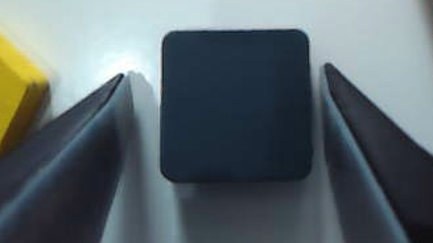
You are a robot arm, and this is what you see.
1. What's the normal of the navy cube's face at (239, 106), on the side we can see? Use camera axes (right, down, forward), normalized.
x=-0.09, y=0.16, z=-0.98
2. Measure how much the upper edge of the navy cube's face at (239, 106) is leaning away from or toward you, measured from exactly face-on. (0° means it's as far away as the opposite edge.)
toward by 8°
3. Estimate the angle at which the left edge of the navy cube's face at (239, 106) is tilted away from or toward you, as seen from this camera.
away by 3°
